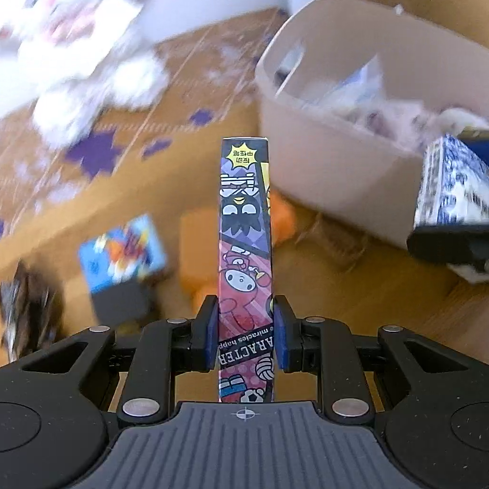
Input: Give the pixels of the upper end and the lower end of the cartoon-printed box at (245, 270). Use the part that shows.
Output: (243, 137) and (247, 402)
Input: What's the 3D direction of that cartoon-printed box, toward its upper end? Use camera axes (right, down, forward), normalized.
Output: x=-0.01, y=-0.97, z=0.24
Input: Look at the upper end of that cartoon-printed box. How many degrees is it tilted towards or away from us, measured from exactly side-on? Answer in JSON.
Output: {"direction": "away", "degrees": 11}
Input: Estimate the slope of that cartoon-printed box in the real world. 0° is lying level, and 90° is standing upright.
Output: 13 degrees
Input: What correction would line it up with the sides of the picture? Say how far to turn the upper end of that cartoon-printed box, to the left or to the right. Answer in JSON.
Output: {"turn": "right", "degrees": 1}
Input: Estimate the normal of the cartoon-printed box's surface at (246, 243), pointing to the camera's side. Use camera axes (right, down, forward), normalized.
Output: x=0.02, y=-0.26, z=-0.97
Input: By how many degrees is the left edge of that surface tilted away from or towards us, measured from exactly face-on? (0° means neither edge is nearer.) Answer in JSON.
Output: {"direction": "towards", "degrees": 1}
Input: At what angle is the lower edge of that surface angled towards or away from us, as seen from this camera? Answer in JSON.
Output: {"direction": "towards", "degrees": 15}
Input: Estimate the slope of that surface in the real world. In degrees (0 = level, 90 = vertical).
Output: 11 degrees
